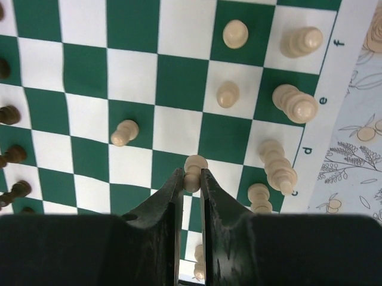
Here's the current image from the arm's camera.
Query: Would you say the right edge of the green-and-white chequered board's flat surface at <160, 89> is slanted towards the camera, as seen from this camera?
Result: yes
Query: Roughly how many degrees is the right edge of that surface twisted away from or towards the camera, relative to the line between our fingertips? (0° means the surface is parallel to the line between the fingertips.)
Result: 9 deg towards the camera
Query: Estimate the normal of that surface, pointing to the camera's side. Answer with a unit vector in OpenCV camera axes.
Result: x=-0.16, y=0.33, z=-0.93
